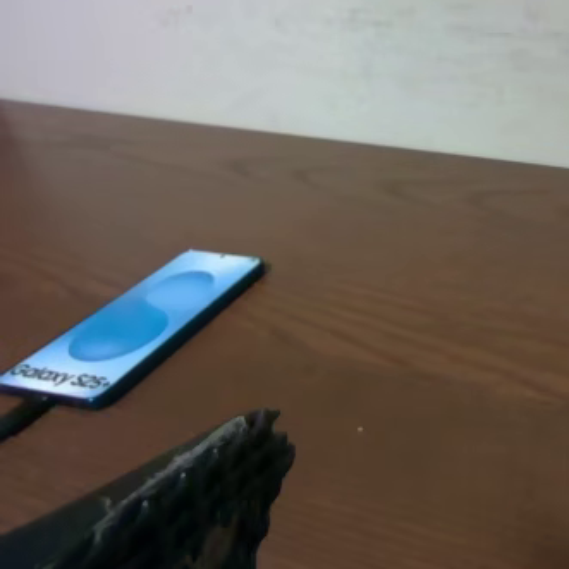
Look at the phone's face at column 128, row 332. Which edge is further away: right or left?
left
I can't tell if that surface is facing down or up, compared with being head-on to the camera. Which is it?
up
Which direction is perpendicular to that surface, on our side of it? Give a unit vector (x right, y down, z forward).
x=-0.23, y=-0.83, z=-0.51
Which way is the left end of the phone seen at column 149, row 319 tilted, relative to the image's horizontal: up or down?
down
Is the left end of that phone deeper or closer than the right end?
closer
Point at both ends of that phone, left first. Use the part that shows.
column 25, row 410 and column 248, row 246
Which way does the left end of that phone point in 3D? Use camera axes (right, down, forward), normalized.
x=-0.56, y=0.54, z=-0.63
